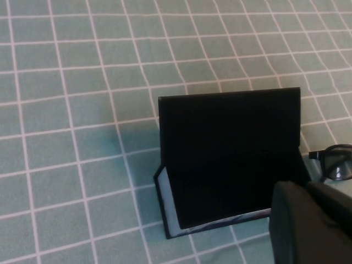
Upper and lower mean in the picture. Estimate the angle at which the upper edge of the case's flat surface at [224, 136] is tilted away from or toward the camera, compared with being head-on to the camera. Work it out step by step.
Normal (right, down, forward): x=0.28, y=0.10, z=-0.95
Result: 7 degrees toward
